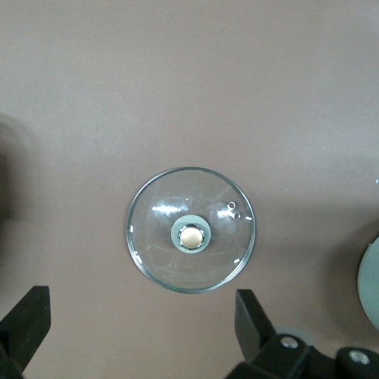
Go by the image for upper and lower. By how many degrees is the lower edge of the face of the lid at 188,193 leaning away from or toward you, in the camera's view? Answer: 6° away
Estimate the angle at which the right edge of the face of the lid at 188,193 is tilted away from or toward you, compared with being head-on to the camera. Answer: 1° away
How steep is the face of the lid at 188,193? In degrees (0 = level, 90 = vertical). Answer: 0°
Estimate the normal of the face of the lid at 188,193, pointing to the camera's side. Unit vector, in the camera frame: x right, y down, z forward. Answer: x=0.03, y=0.09, z=-1.00
